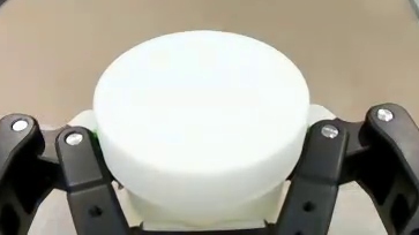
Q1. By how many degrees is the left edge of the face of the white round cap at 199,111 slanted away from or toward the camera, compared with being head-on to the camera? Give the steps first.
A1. Normal (right, down, forward): x=-0.04, y=-0.66, z=-0.75
Result: 4° away

